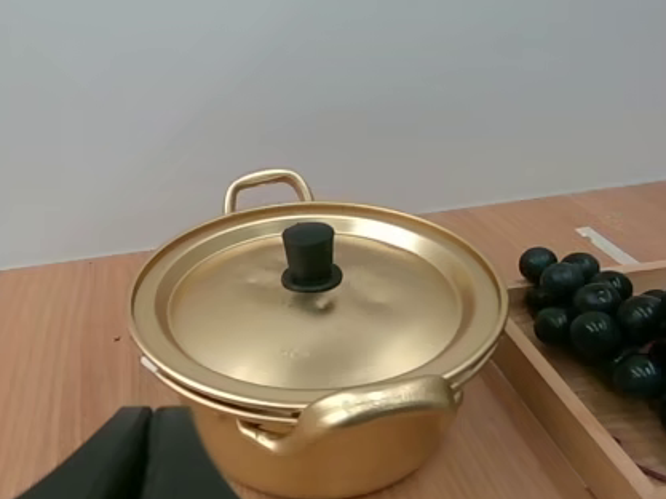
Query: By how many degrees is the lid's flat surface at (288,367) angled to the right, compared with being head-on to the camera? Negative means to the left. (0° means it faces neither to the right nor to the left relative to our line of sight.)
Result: -4
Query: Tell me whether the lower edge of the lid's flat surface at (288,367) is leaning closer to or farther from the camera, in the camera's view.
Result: closer
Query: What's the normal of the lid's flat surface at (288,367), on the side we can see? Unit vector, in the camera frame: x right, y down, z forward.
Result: x=-0.01, y=-0.88, z=-0.48
